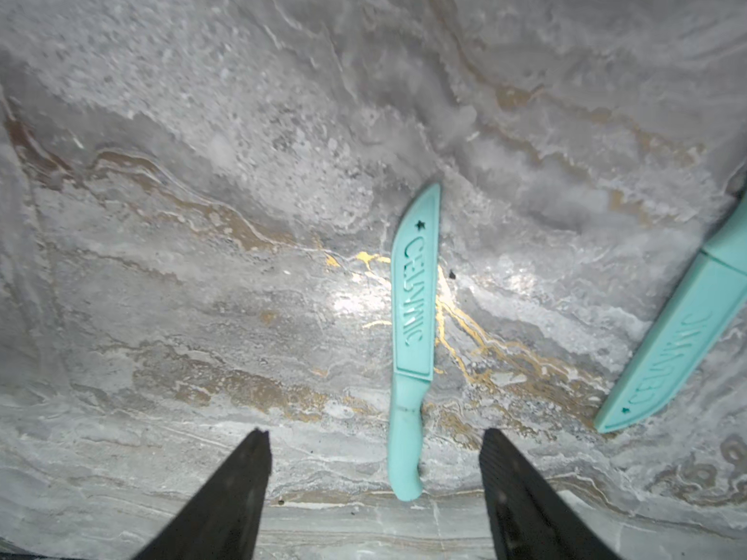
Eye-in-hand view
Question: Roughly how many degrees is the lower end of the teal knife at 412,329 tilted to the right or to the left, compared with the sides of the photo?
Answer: 3 deg to the left

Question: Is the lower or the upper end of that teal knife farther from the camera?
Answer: The lower end

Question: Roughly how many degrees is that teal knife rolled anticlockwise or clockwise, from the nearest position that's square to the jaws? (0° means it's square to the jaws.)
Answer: 0 deg

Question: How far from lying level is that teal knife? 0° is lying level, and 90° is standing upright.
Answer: 3 deg

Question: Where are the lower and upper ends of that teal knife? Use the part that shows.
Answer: 404,501 and 418,183

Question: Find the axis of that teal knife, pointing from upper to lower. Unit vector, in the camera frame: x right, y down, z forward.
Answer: [0.01, 0.90, 0.43]

